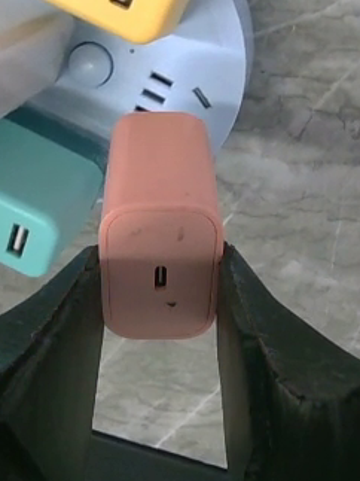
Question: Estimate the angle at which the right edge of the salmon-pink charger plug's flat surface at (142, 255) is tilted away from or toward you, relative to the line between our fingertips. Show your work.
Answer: Normal (right, down, forward): (0.04, 0.62, -0.78)
Line between the fingertips: (1.00, 0.00, -0.01)
Result: Away by 3 degrees.

